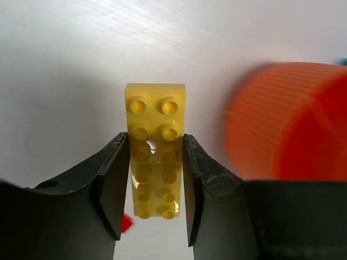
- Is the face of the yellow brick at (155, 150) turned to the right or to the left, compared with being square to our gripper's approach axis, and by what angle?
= To the right by 3 deg.
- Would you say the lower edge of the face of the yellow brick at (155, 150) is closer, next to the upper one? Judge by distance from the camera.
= No.
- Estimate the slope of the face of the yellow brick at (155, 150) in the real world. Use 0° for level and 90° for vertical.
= 19 deg.
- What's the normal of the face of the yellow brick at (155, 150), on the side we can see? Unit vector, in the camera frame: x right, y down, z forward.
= [0.06, 0.48, -0.88]
